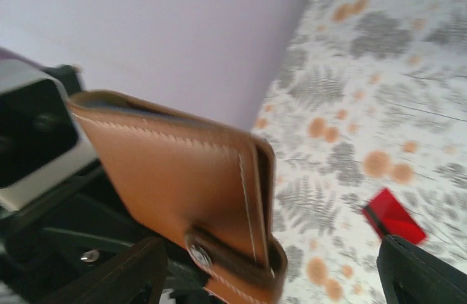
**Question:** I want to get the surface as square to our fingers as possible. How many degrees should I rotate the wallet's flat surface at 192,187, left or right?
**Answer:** Turn it 26° right

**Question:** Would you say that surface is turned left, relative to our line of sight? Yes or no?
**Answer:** Yes

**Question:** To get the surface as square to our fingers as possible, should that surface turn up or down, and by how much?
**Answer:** Turn it 10° up

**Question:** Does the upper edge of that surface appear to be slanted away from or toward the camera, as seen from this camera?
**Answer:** Toward

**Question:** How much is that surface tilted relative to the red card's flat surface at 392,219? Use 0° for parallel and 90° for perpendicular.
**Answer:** 49°

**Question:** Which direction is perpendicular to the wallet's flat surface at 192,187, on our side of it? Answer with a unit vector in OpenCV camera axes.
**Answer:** [-0.55, 0.53, -0.65]

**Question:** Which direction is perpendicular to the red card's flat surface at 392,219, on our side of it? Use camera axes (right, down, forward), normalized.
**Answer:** [-0.83, -0.24, -0.51]

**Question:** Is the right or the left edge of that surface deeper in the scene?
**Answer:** Left

